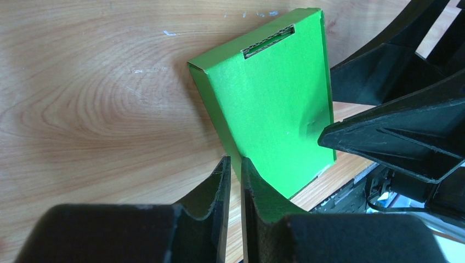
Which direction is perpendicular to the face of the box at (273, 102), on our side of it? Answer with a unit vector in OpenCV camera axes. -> [0.50, 0.34, -0.80]
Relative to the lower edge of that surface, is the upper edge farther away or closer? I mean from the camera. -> closer
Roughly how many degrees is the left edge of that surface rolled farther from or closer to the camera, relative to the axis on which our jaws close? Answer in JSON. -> {"direction": "closer", "degrees": 31}
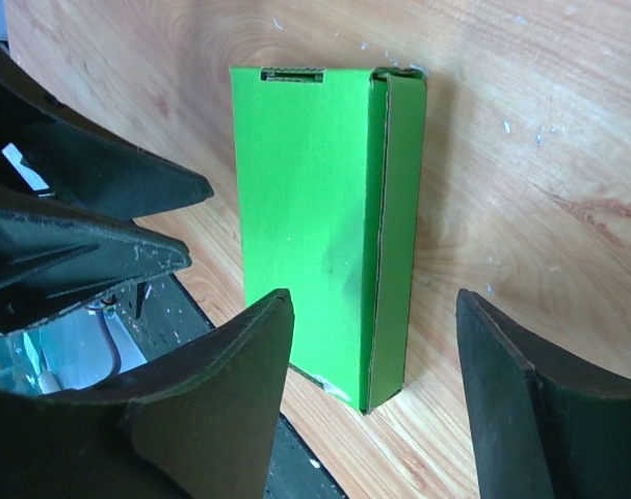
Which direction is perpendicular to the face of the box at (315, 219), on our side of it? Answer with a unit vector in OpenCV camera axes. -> [-0.75, 0.24, -0.62]
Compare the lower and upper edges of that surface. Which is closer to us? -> upper
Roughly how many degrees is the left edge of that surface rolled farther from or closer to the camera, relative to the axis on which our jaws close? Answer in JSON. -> {"direction": "farther", "degrees": 41}
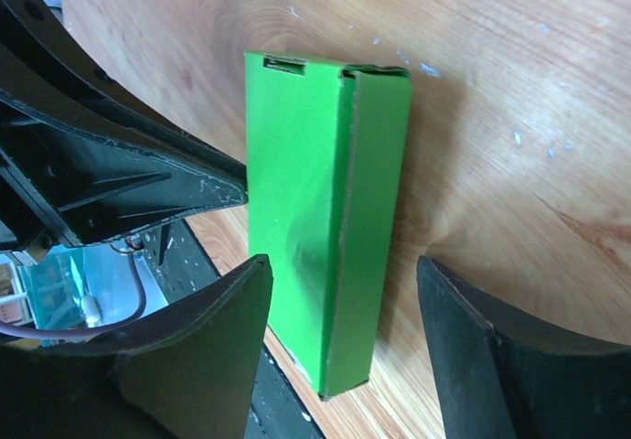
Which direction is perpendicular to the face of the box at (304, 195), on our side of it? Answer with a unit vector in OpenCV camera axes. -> [-0.86, 0.16, -0.49]
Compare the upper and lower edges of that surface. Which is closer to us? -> upper
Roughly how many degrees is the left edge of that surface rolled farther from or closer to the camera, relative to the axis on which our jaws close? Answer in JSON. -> {"direction": "farther", "degrees": 54}
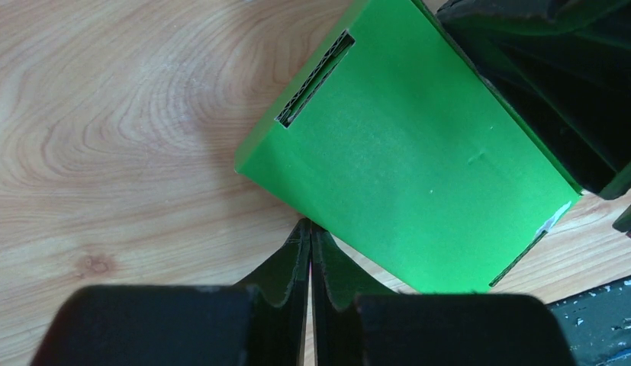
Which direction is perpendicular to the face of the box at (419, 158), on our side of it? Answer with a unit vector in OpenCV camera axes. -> [0.14, 0.33, -0.94]
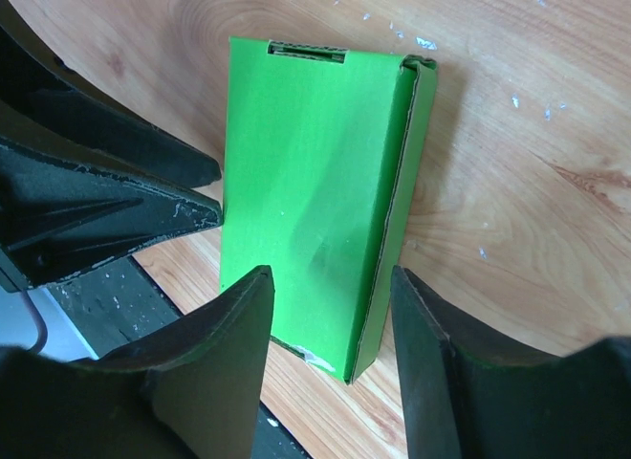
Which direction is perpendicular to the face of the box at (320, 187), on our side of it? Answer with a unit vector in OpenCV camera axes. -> [-0.60, 0.23, -0.77]
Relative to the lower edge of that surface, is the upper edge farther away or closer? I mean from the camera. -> closer
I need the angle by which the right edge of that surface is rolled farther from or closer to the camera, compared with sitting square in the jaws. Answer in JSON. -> {"direction": "closer", "degrees": 34}
